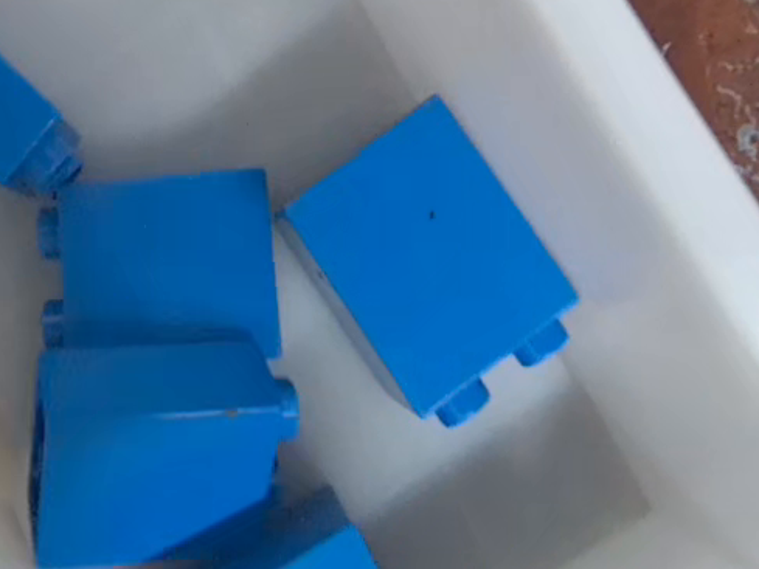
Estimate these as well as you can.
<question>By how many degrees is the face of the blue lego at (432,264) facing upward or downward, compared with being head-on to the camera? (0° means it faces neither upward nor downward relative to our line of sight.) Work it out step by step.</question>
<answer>Normal (right, down, forward): x=0.14, y=0.02, z=-0.99
Result: 0 degrees</answer>
